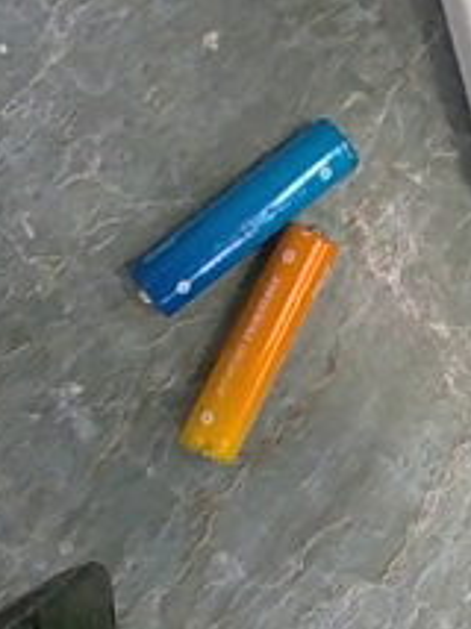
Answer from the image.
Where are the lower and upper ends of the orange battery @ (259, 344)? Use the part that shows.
(204, 456) and (314, 231)
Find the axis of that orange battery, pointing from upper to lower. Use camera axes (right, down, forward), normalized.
x=-0.44, y=0.90, z=0.00
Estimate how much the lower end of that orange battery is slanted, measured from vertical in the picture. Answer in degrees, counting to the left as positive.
26
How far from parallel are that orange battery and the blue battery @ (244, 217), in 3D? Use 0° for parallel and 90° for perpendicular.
24 degrees.
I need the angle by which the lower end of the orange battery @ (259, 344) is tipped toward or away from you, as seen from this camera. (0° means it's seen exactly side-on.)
Away by 1 degree.
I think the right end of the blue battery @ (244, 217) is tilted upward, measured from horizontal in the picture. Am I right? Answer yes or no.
Yes.
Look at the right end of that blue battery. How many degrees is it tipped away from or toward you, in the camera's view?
Away by 7 degrees.
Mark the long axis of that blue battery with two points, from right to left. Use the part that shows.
(345, 135) and (143, 299)
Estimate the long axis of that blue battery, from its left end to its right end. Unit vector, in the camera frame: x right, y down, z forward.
x=0.77, y=-0.64, z=0.07
